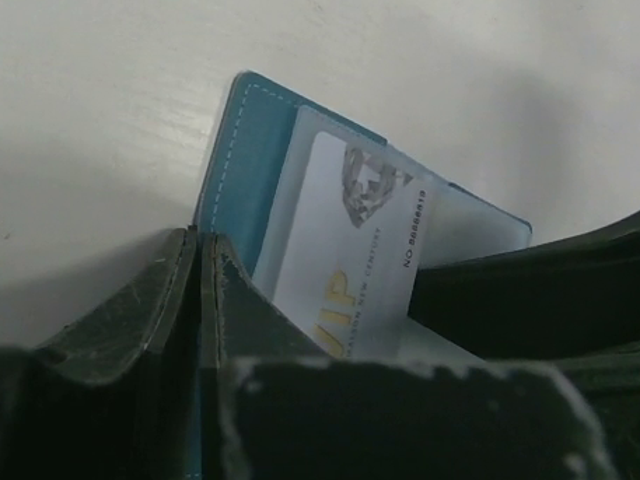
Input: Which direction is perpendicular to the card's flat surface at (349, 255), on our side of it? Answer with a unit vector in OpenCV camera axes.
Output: x=0.69, y=0.08, z=-0.72
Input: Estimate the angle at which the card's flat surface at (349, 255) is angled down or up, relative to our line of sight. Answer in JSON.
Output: {"direction": "down", "degrees": 8}
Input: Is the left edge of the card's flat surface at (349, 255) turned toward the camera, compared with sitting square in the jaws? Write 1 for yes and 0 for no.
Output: 1
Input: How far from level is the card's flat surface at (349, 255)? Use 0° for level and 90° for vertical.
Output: 4°
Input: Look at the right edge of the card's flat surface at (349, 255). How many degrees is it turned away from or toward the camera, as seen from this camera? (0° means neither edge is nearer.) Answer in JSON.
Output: {"direction": "away", "degrees": 46}
